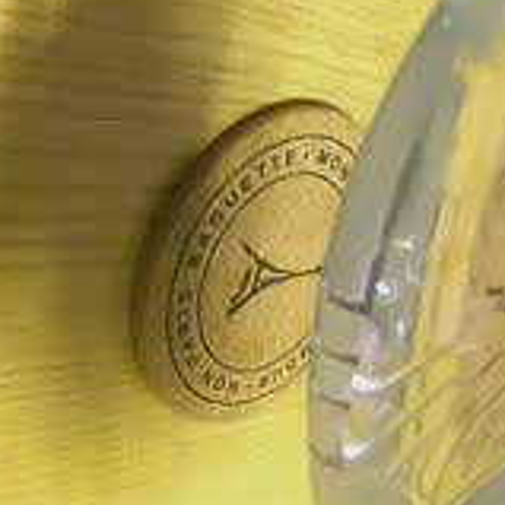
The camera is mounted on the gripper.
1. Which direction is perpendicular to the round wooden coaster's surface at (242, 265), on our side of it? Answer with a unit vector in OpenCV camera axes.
[0.72, 0.22, -0.66]
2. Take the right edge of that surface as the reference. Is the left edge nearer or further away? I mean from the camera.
Nearer.
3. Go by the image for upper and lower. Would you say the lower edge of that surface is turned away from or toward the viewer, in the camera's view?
Away.
